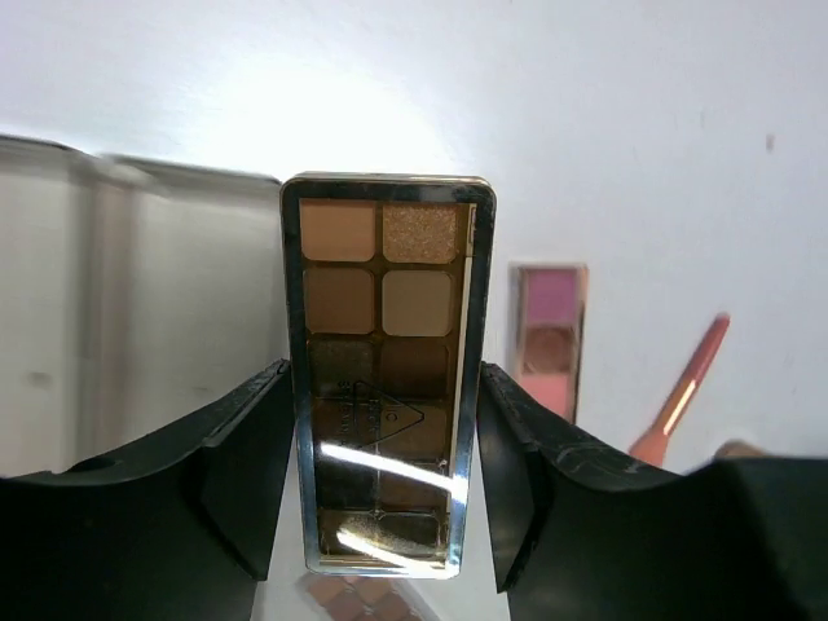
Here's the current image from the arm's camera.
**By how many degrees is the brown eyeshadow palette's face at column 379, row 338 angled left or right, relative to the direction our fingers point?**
0°

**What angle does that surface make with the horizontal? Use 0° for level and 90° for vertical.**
18°

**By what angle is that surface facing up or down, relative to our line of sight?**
down by 24°

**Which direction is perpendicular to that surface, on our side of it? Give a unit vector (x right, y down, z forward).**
(0.01, 0.35, -0.94)

